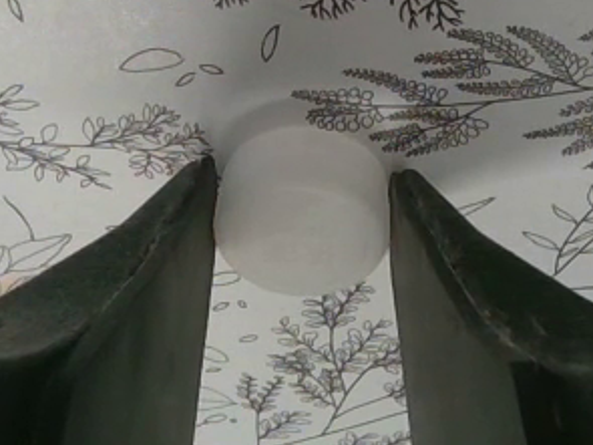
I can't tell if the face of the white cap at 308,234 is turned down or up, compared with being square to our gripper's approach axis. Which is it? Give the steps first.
Normal (right, down, forward): (0.05, 0.61, -0.79)
Fingers: (0.01, -0.87, 0.50)
Result: up
